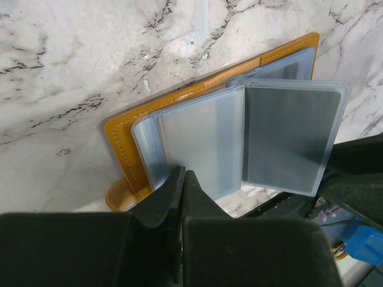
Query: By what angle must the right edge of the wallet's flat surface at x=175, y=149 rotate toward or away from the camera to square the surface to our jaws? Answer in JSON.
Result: {"turn": "toward", "degrees": 25}
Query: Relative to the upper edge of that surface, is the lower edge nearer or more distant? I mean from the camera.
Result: more distant
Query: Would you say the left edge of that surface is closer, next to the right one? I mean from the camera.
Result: yes
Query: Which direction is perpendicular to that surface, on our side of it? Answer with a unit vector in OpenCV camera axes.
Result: [0.41, 0.54, -0.73]
